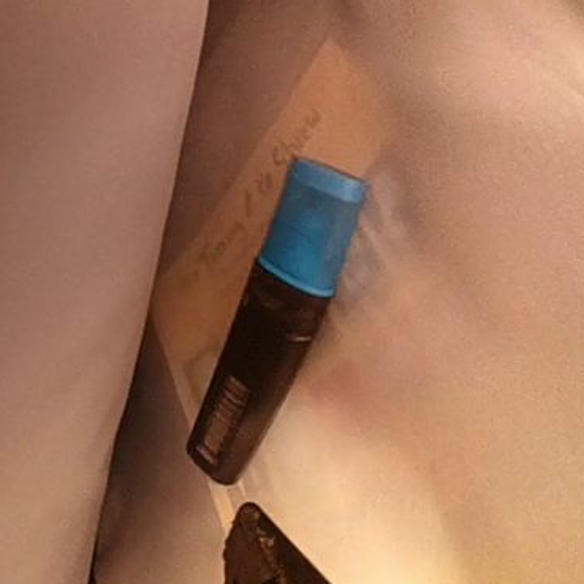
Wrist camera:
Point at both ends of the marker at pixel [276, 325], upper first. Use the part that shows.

[331, 167] and [208, 478]

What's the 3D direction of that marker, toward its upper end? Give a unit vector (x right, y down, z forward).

x=0.35, y=-0.90, z=-0.25

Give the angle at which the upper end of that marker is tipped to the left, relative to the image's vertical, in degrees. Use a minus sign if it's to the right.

-22

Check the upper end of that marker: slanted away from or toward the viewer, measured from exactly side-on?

toward

